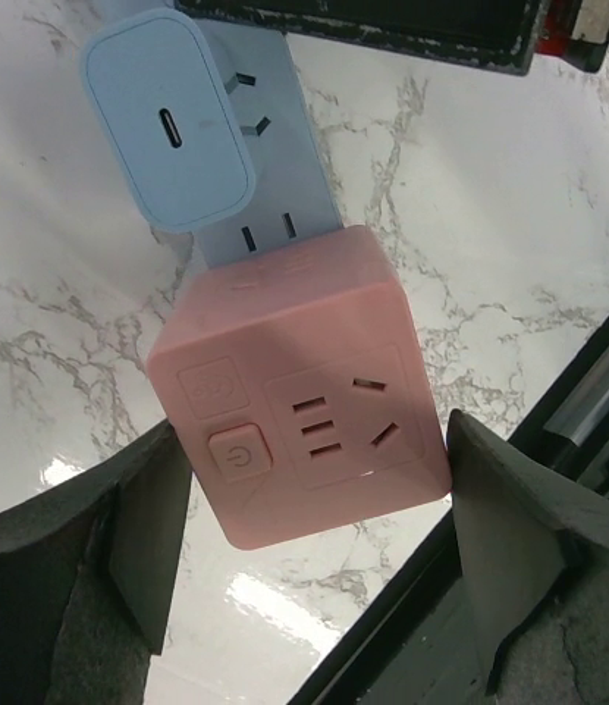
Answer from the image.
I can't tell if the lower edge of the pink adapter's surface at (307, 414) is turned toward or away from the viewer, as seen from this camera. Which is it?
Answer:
Away
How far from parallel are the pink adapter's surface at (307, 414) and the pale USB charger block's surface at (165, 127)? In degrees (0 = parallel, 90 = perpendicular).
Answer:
7 degrees
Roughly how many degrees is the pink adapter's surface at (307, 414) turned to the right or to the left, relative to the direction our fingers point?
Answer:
7 degrees right
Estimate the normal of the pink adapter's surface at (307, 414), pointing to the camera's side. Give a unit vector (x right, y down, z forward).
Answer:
x=0.06, y=0.33, z=-0.94
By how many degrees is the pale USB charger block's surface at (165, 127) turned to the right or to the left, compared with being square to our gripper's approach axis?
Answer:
14 degrees right
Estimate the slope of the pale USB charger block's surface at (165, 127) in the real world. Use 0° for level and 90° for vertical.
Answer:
15 degrees
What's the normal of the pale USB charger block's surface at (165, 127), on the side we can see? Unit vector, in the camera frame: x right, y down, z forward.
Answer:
x=0.18, y=0.35, z=-0.92
